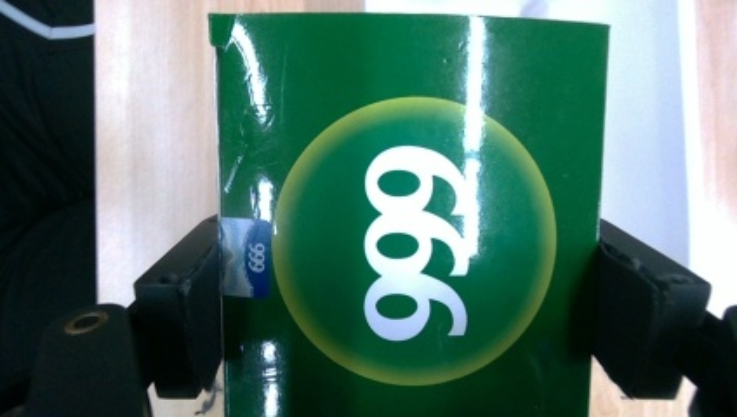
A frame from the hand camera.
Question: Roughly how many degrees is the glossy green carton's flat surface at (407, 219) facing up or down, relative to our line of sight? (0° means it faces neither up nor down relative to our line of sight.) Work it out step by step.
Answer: Normal (right, down, forward): (0.02, 0.08, -1.00)
Result: Down by 6°.

